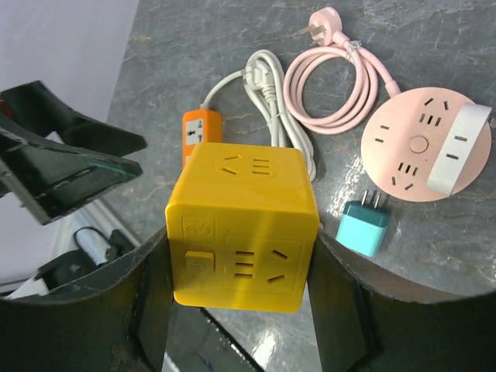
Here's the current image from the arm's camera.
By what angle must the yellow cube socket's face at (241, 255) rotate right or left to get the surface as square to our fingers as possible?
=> turn it 2° right
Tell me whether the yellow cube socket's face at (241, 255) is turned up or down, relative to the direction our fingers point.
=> up
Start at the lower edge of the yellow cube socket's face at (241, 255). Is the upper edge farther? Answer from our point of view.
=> no
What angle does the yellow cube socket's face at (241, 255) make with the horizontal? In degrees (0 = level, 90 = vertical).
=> 42°
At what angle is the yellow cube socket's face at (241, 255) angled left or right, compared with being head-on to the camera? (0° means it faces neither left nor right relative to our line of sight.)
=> 3° left
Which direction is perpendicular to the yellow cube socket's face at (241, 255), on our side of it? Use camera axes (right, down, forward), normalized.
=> [-0.02, 0.41, -0.91]
